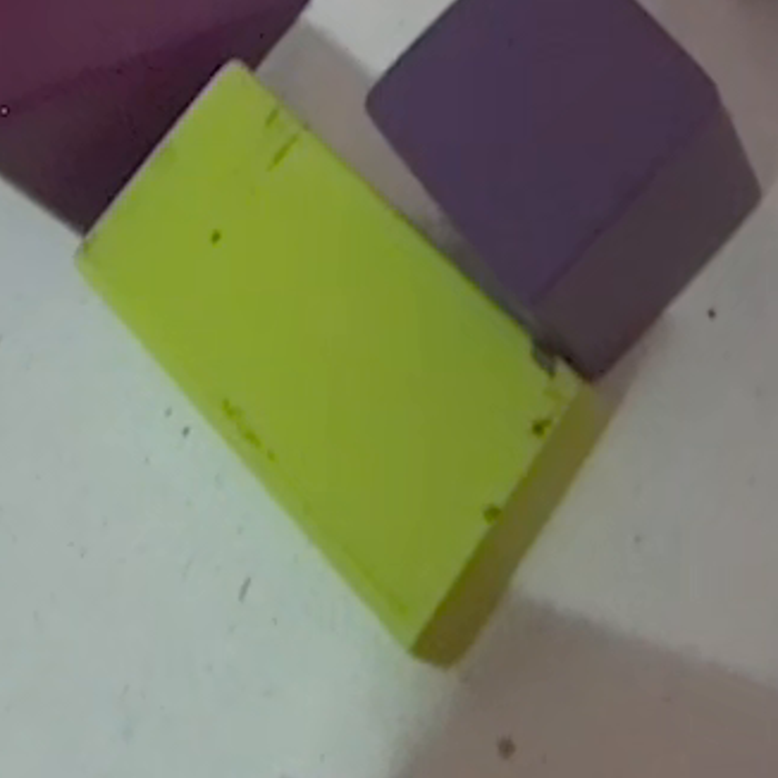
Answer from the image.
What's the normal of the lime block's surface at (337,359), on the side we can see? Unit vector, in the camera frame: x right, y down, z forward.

[-0.33, -0.20, -0.92]

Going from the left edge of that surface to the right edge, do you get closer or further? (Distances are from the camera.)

closer

